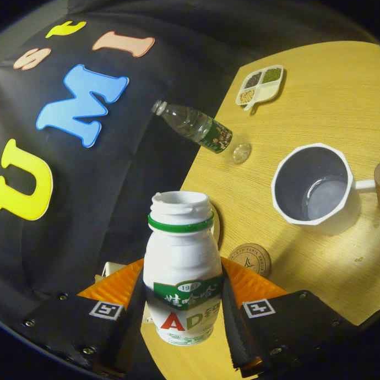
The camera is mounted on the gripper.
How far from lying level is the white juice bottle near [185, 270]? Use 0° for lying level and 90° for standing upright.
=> 25°
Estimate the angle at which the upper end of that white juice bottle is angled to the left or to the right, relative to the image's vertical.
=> Left by 6°
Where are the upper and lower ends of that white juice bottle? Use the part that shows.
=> [178, 191] and [193, 346]
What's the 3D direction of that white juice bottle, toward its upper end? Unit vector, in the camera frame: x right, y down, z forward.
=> x=-0.07, y=-1.00, z=-0.03
